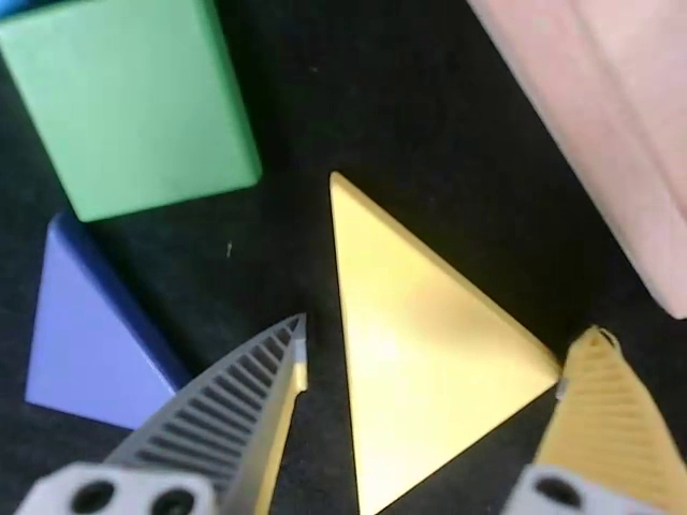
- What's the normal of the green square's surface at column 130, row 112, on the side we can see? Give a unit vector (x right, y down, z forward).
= [0.02, 0.42, -0.91]
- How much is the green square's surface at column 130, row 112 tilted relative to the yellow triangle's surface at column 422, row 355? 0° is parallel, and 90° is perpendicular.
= 1°
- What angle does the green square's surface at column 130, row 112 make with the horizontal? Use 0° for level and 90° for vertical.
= 2°
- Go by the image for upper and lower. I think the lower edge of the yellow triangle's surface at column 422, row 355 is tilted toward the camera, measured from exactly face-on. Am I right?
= No
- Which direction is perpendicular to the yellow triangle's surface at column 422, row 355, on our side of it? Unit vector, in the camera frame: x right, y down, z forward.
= [0.00, 0.43, -0.90]
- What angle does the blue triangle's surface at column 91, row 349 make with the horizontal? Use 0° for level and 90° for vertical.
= 3°
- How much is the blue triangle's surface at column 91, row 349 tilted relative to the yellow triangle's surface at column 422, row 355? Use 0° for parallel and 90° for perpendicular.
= 1°
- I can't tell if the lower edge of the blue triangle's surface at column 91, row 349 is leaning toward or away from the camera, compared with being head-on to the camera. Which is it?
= Away
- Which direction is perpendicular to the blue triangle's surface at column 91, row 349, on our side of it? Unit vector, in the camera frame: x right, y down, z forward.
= [-0.02, 0.43, -0.90]
